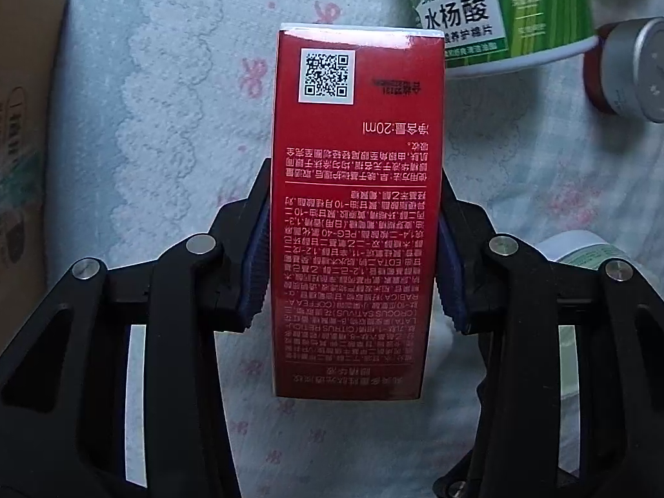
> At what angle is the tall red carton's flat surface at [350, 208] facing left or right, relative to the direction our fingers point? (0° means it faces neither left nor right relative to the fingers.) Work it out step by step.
Normal (right, down, forward): [0.02, 0.35, -0.94]
Fingers: [0.04, -0.66, 0.75]
Result: 4° right.
